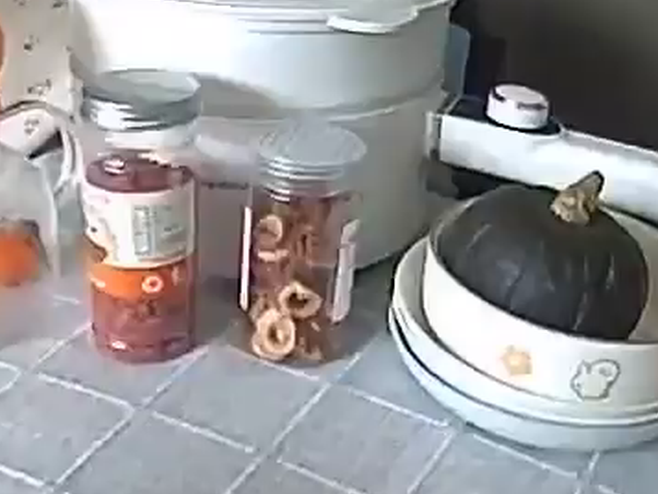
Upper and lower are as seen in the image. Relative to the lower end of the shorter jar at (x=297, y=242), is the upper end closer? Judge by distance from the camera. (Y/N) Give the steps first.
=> Ends: upper (x=305, y=120); lower (x=289, y=364)
Axis, lower to upper (right, down, forward): [0.08, -0.92, -0.38]
Result: Y
